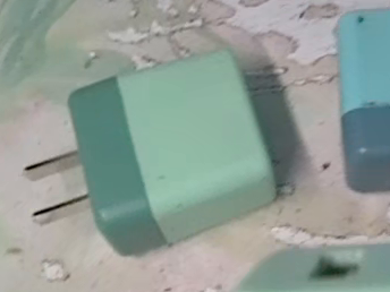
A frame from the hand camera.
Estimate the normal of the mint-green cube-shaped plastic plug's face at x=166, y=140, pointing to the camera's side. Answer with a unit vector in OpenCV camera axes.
(-0.15, -0.41, -0.90)
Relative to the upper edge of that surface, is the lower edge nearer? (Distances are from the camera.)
yes
